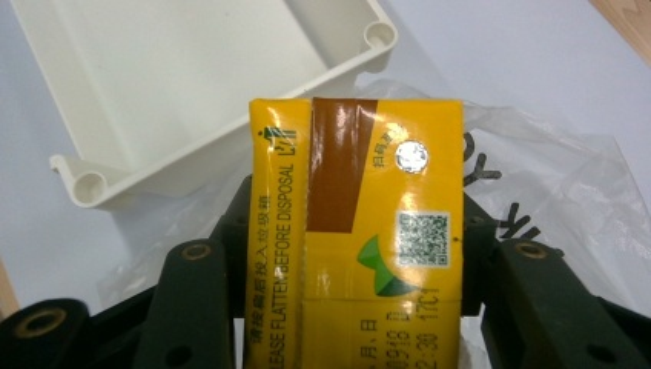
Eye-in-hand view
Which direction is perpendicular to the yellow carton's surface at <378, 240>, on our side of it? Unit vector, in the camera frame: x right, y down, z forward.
x=-0.03, y=-0.10, z=-0.99

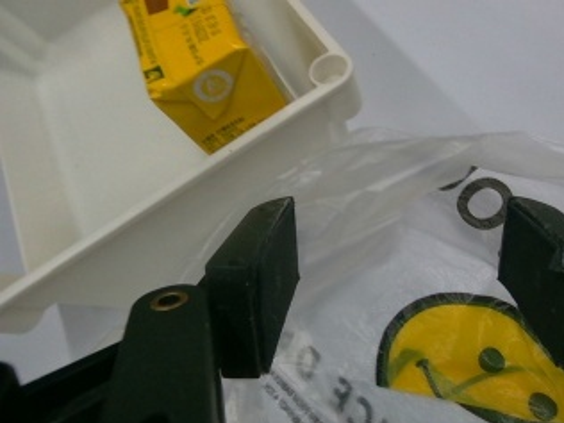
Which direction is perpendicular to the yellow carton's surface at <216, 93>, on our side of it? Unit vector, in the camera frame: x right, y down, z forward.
x=0.32, y=0.78, z=-0.53

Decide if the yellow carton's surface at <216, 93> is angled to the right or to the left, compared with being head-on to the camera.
Right.

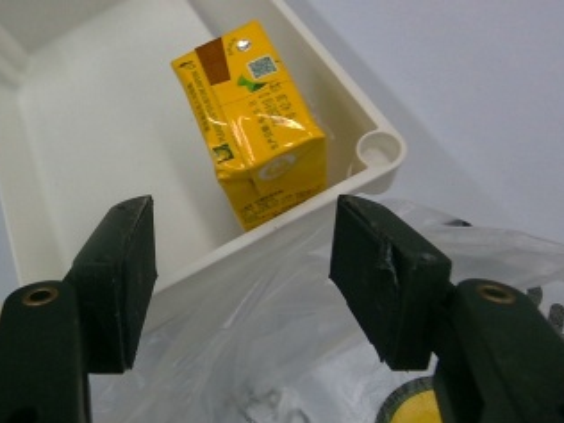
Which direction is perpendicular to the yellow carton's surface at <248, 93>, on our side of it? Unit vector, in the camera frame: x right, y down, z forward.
x=-0.07, y=-0.37, z=-0.93

